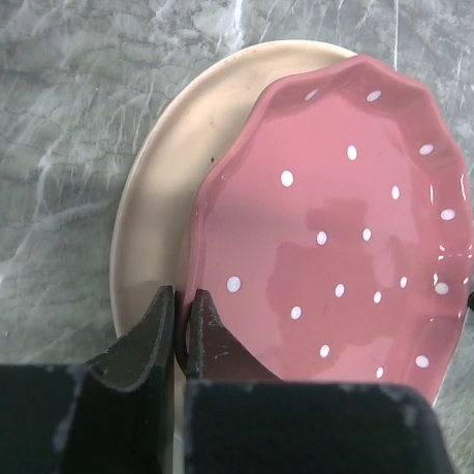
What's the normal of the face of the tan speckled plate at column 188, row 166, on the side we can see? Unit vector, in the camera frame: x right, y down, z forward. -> [0.51, 0.05, -0.86]
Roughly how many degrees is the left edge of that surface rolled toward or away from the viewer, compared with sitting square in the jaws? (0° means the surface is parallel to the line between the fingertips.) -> Toward by 27 degrees.
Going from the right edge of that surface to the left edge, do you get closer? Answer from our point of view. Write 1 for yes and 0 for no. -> 1
